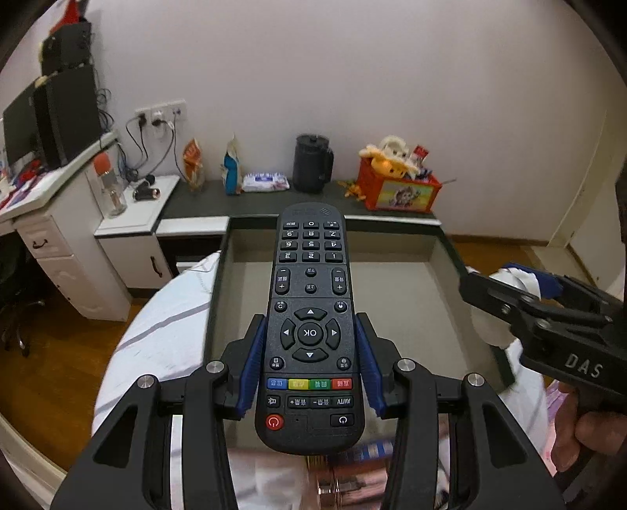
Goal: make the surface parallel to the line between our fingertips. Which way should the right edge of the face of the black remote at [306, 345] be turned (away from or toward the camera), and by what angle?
Turn it away from the camera by 2°.
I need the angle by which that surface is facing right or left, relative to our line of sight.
Left by 2°.
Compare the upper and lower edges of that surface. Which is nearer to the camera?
The lower edge.
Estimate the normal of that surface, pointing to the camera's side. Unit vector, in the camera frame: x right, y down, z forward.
x=-0.01, y=-0.67, z=-0.75
